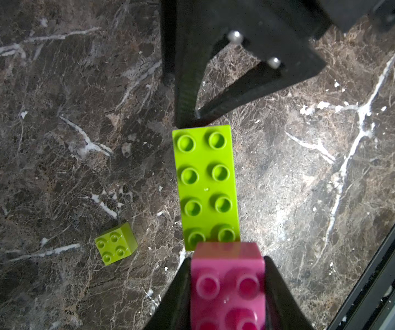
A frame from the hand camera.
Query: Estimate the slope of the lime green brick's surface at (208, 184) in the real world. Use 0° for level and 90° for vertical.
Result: 4°
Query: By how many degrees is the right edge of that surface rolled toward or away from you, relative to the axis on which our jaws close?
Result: 0°
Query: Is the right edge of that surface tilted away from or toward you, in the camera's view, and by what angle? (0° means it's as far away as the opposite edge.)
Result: 5° toward me
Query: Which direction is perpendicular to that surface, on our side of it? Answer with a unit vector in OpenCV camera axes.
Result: (-0.14, 0.01, -0.99)
